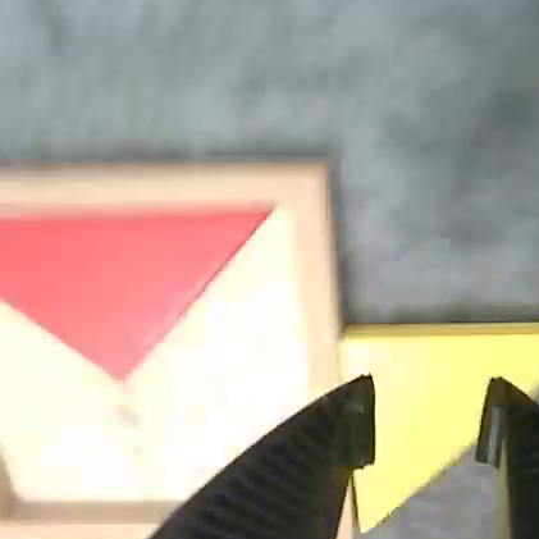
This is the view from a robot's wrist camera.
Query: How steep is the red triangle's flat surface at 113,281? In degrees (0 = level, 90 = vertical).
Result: 1°.
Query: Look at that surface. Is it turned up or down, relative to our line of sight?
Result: Down.
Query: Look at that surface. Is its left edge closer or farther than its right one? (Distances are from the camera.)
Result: Farther.
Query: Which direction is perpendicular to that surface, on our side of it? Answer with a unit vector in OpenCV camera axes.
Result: (-0.30, 0.39, -0.87)
